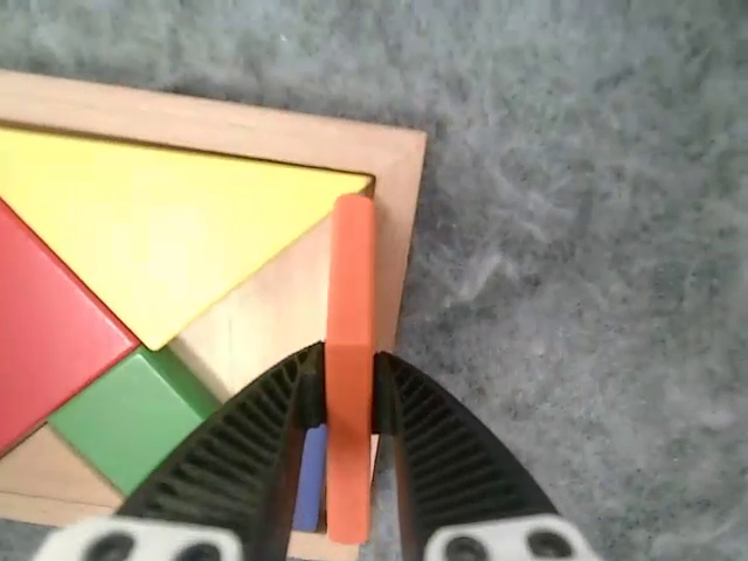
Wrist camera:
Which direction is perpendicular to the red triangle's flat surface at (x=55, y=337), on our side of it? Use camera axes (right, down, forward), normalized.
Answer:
x=-0.03, y=0.29, z=-0.96
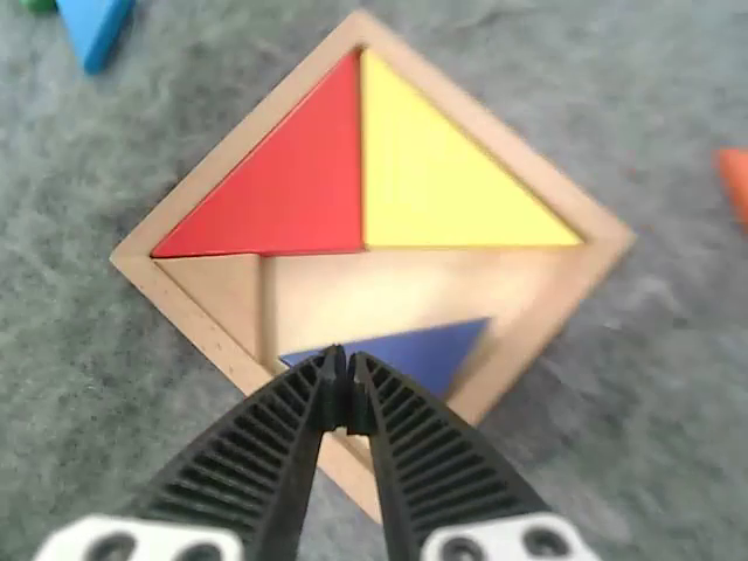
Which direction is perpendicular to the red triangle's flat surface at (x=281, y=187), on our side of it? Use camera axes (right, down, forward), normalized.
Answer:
x=-0.02, y=-0.15, z=-0.99
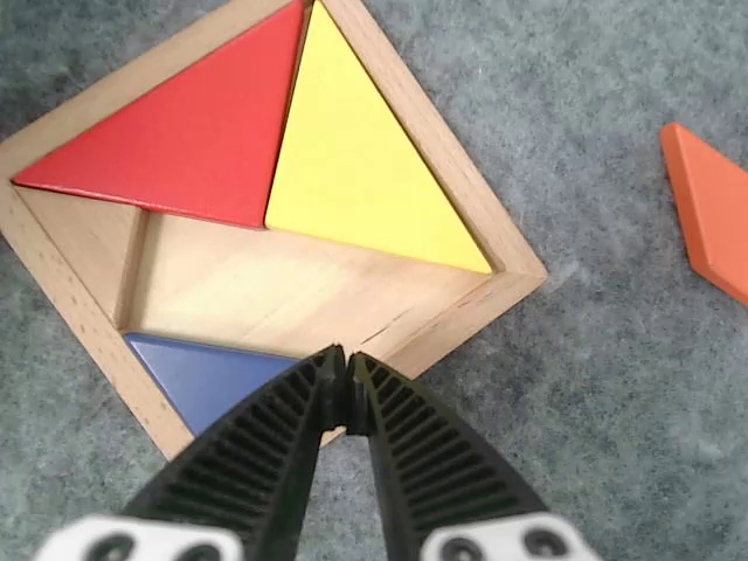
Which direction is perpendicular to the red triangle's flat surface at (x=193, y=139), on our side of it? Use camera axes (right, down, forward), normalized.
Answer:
x=0.11, y=-0.05, z=-0.99
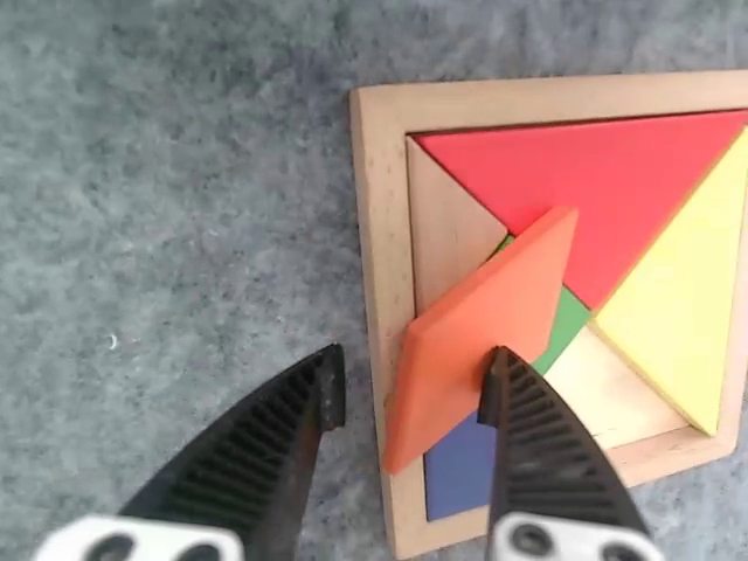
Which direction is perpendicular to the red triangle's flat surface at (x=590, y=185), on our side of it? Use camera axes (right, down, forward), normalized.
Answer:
x=0.34, y=0.30, z=-0.89
